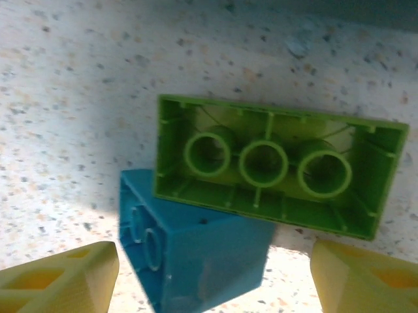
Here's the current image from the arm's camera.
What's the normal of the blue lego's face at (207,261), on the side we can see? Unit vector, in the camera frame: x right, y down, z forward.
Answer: x=0.51, y=0.29, z=-0.81
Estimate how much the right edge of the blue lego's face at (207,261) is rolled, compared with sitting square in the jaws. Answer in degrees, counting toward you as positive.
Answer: -31
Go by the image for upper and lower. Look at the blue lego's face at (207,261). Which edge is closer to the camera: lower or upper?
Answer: Upper
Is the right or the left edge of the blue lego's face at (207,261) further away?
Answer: Right
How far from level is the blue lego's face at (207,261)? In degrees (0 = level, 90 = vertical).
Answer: 45°
